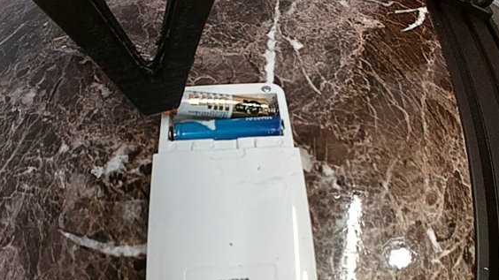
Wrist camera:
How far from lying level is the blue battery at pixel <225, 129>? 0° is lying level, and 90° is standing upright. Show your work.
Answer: Ends: right <282, 126>; left <169, 132>
Axis, left to right (right, down, forward): x=1.00, y=-0.05, z=0.07
Up: x=0.04, y=-0.53, z=-0.85
Result: 0°.
